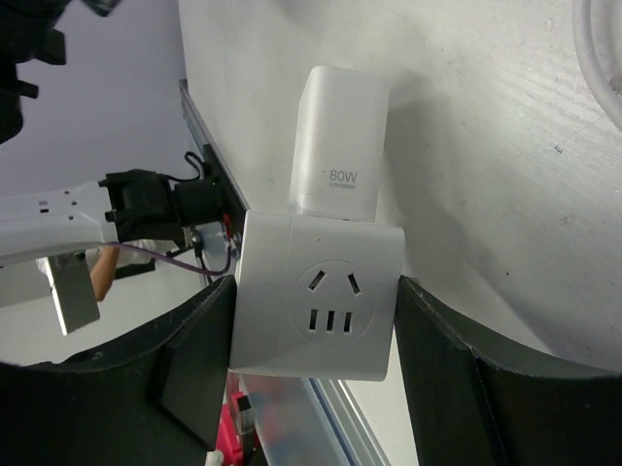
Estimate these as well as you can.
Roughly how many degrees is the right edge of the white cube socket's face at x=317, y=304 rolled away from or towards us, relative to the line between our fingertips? away by 6 degrees
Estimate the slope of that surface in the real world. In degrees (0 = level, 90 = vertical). 72 degrees
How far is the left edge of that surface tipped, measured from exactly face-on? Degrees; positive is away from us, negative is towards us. -6
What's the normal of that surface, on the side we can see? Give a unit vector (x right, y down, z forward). [0.08, 0.03, -1.00]
